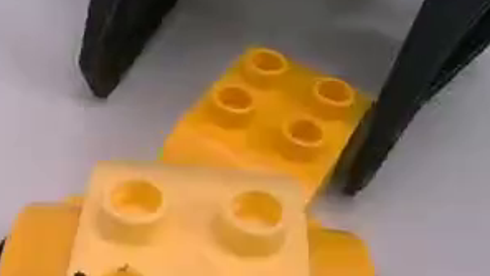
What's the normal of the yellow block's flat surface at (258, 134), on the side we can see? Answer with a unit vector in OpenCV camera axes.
(0.21, -0.69, -0.69)
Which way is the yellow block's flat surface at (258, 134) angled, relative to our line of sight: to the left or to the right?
right
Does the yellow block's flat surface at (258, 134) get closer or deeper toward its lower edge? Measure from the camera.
closer
